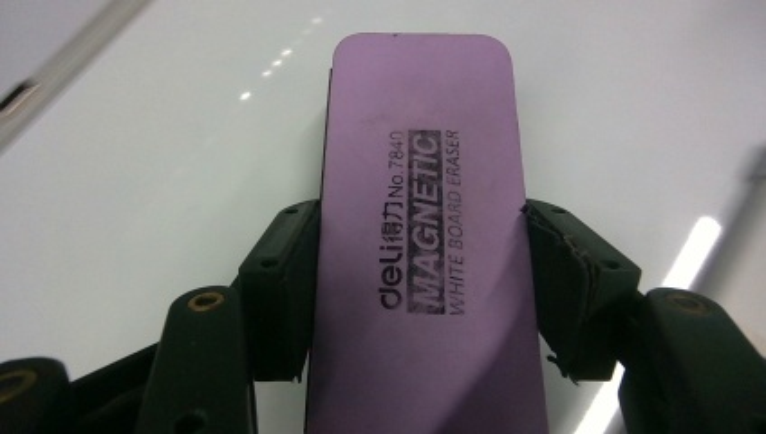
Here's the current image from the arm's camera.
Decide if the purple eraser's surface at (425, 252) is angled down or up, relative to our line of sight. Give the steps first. Normal (right, down, forward): [-0.01, -0.30, -0.95]
Result: Up
